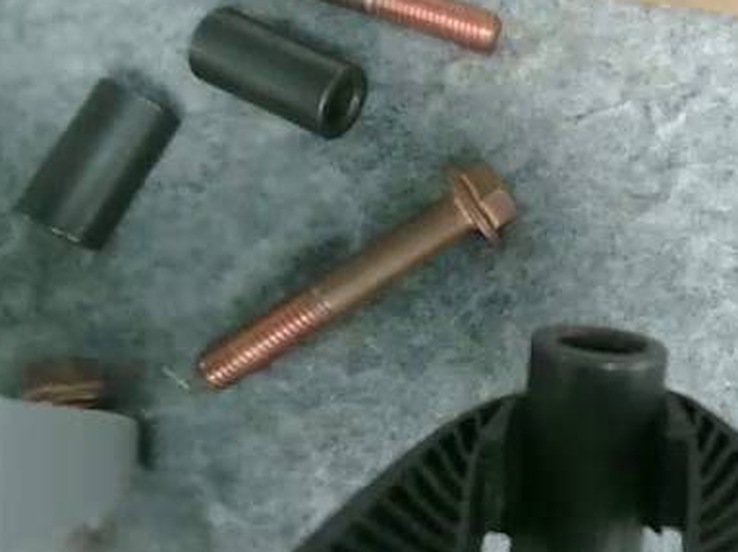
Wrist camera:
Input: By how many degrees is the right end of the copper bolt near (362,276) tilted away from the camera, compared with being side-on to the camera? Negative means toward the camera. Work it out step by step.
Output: Ends: right (504,184); left (203,378)
Axis, left to right (right, down, forward): (0.82, -0.56, -0.13)
Result: -8
